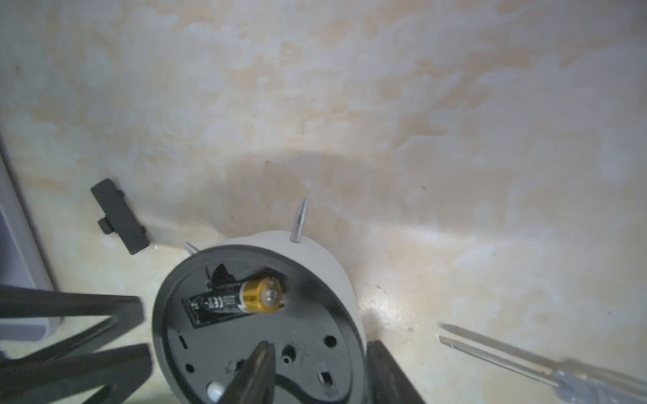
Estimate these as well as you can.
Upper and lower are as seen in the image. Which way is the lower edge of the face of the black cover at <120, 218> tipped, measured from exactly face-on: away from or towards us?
Away from us
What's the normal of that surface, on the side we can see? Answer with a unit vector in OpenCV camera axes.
x=-0.04, y=0.10, z=-0.99
